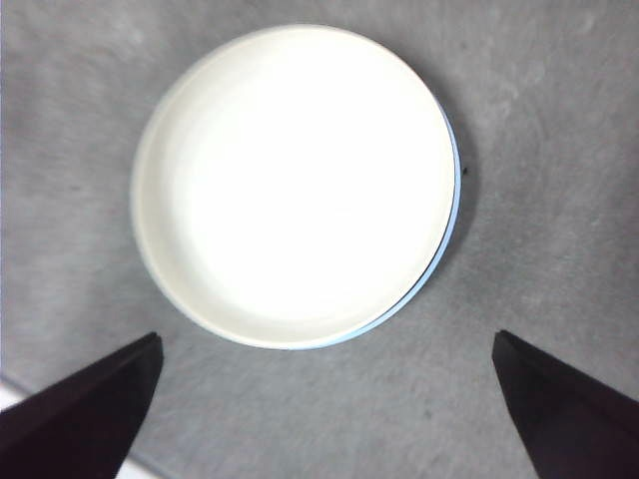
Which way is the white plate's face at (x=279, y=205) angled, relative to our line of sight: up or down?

Up

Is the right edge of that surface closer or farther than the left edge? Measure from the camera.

Closer

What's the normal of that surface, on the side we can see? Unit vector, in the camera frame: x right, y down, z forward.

(-0.20, -0.13, -0.97)

